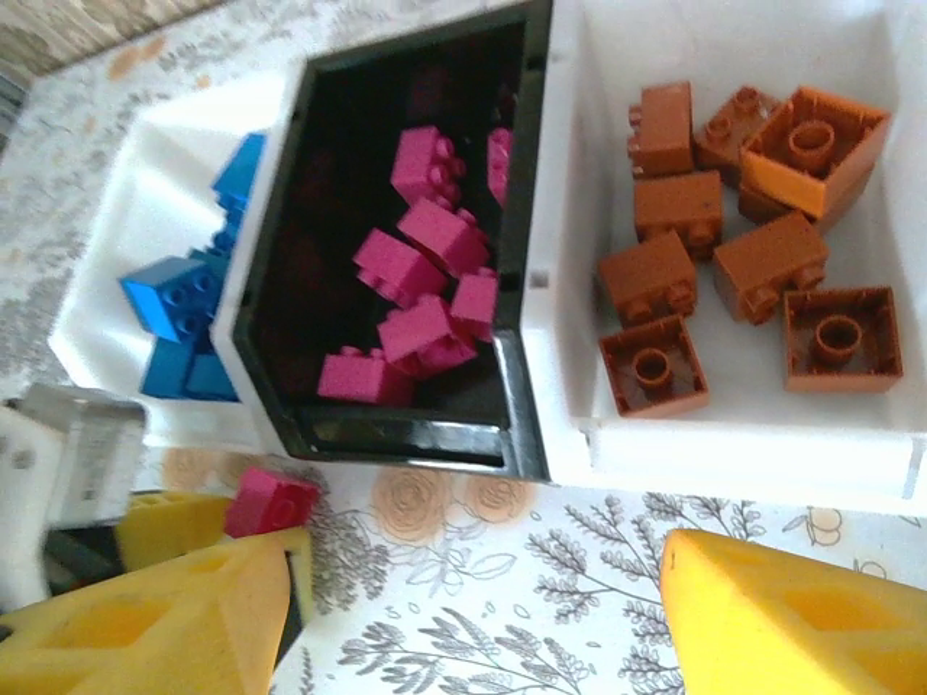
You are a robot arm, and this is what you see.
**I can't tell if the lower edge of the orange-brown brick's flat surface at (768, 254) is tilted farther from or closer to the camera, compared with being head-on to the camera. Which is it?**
Closer.

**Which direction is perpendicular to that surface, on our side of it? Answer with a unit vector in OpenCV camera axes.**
x=-0.40, y=-0.31, z=-0.86

